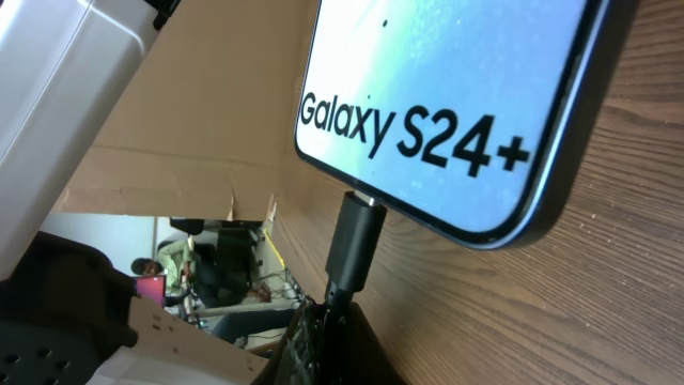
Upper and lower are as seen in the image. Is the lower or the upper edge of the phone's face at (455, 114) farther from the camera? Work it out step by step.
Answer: Normal (right, down, forward): [-0.81, -0.11, -0.57]
Result: upper
